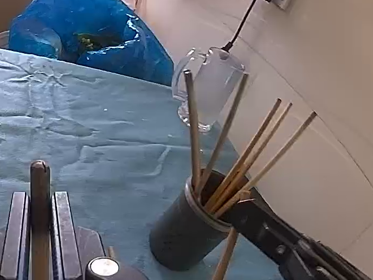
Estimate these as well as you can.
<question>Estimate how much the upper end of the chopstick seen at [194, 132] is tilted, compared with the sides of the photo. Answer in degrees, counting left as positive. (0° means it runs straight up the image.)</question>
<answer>4</answer>
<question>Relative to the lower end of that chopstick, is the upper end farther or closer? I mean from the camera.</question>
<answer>closer</answer>
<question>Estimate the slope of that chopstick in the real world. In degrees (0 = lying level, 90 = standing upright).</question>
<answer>54 degrees</answer>
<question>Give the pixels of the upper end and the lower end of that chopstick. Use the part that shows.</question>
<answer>[188, 69] and [196, 195]</answer>
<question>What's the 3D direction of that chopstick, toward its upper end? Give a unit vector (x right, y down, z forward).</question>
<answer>[-0.07, -0.93, -0.35]</answer>
